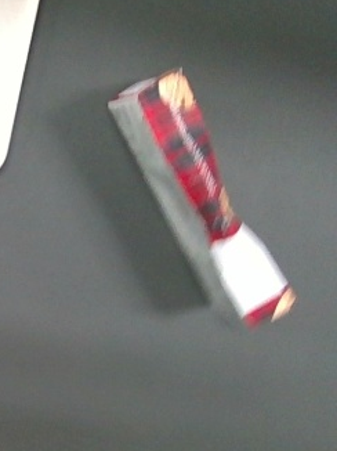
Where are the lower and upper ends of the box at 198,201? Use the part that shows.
259,324 and 137,81
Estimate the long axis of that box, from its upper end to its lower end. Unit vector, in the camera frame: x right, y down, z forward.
[0.43, 0.85, 0.32]
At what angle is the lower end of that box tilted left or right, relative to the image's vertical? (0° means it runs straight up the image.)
27 degrees right
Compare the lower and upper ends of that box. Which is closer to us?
upper
